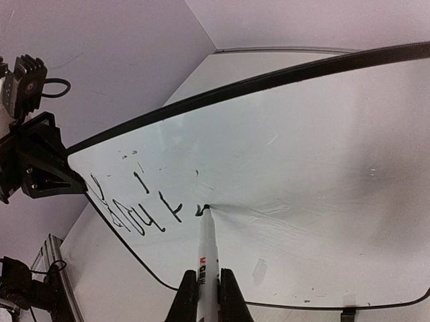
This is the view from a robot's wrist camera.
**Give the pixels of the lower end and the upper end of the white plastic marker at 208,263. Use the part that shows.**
208,321 and 208,204

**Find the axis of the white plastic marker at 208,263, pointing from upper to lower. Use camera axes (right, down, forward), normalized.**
x=0.03, y=0.27, z=-0.96

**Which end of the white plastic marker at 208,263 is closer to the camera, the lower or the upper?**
the lower end

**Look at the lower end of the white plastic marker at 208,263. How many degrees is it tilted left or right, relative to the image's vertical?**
0°

